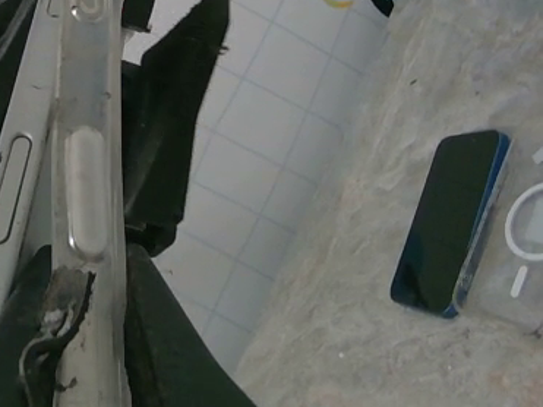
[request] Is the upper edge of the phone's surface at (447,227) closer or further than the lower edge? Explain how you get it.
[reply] Normal (right, down, forward): (-0.84, -0.42, -0.35)
Result: further
